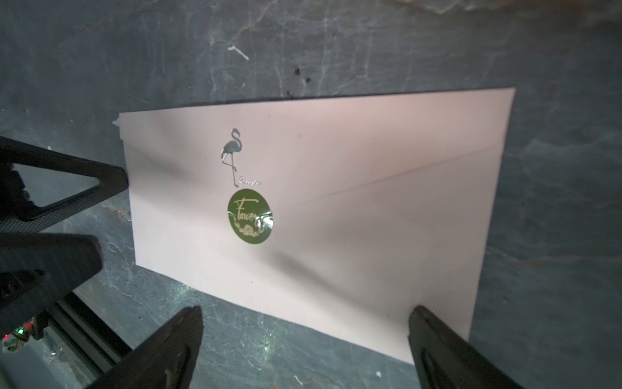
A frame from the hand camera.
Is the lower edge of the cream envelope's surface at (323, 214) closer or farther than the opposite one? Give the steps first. Normal (right, down, forward): (-0.37, 0.16, -0.92)
Result: Farther.
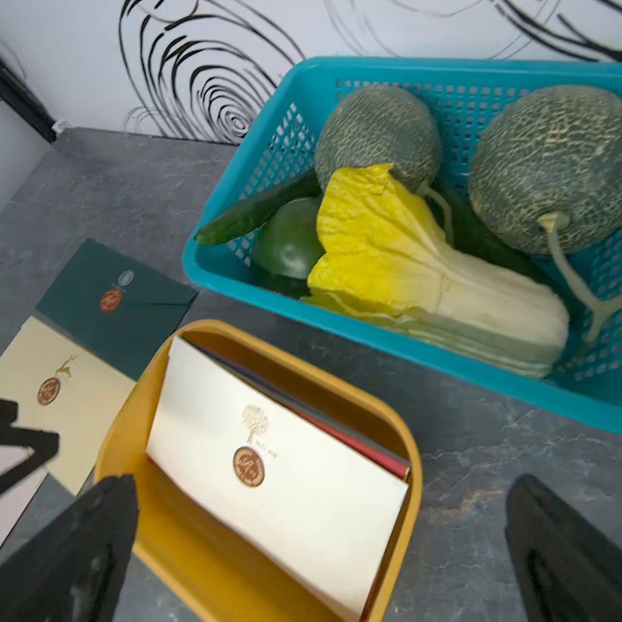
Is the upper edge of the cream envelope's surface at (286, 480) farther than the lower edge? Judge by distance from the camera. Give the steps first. Normal (right, down, forward): (-0.48, 0.08, -0.87)
Result: No.
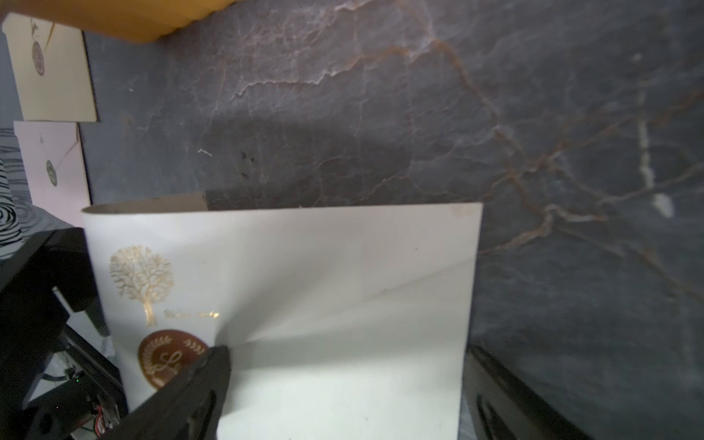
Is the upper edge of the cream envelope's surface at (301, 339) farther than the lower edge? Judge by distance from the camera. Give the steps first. Normal (right, down, forward): (0.03, 0.14, -0.99)
Result: No.
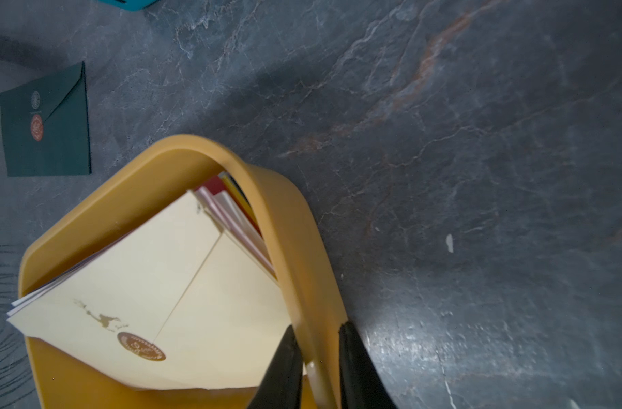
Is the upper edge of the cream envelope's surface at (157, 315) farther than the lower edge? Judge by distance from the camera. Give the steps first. Normal (right, down, forward): (-0.20, 0.48, -0.85)
Result: No.
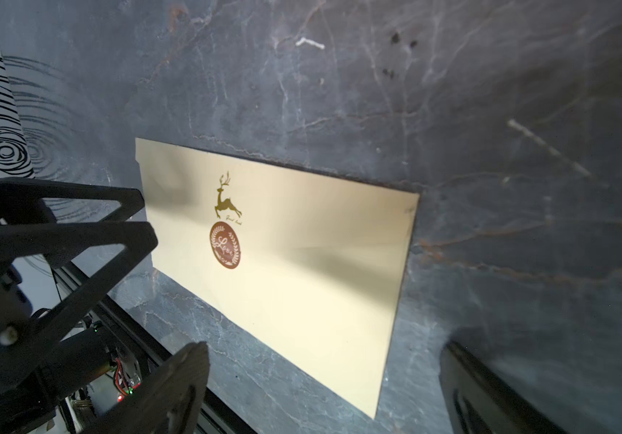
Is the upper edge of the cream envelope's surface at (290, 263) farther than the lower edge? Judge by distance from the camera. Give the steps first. Normal (right, down, forward): (-0.57, 0.23, -0.79)
Result: No.
